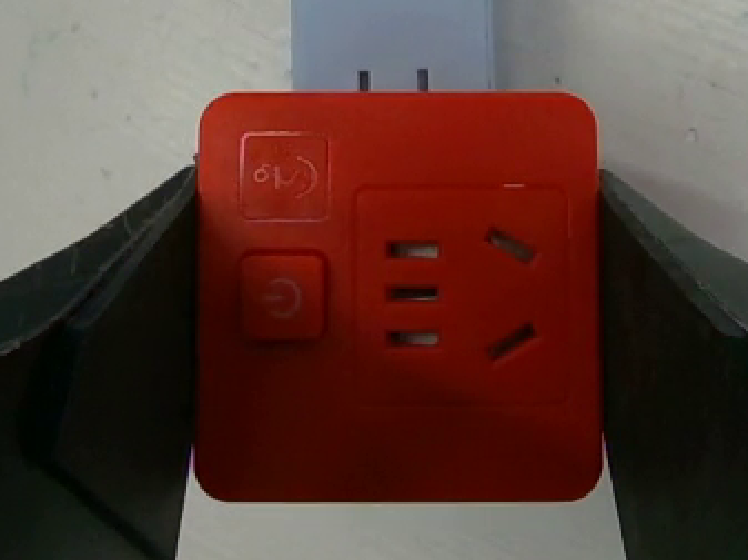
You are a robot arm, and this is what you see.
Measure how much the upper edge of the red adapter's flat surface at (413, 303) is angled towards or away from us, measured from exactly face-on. 6 degrees towards us
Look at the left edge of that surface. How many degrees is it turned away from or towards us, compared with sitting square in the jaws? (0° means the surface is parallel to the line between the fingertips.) 0 degrees
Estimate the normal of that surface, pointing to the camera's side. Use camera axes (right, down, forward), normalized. (-0.03, 0.09, -1.00)
